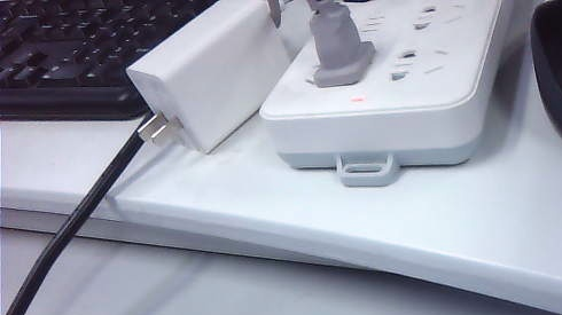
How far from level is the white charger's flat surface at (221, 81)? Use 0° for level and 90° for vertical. 85°.
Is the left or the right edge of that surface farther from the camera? Right.
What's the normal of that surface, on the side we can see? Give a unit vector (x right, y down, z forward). (0.59, 0.18, -0.78)
